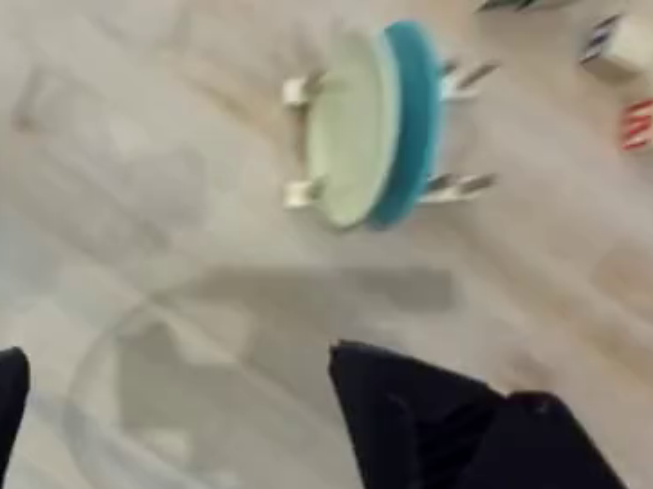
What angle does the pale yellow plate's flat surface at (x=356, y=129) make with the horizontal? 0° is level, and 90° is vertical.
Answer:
85°
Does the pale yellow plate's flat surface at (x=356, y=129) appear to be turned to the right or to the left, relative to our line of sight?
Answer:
left
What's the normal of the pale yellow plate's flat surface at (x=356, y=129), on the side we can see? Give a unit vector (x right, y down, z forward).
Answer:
[-0.96, 0.00, -0.29]
